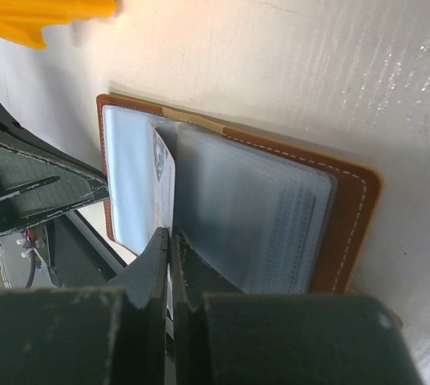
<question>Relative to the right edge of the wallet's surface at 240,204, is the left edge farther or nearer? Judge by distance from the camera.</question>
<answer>farther</answer>
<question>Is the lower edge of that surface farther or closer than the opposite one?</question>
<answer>farther</answer>
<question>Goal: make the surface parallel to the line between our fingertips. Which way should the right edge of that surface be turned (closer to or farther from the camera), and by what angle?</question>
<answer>turn it 48° farther from the camera</answer>
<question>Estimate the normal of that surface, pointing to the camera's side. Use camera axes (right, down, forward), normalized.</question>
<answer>x=-0.66, y=0.23, z=-0.72</answer>
